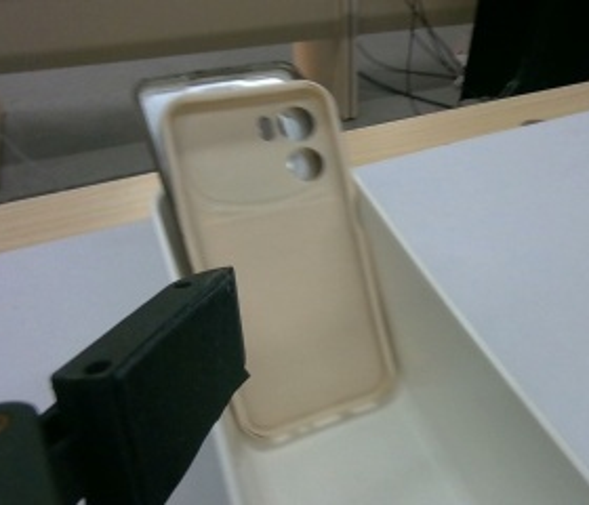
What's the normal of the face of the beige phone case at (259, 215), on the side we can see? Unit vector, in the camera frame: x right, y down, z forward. (0.18, 0.09, -0.98)
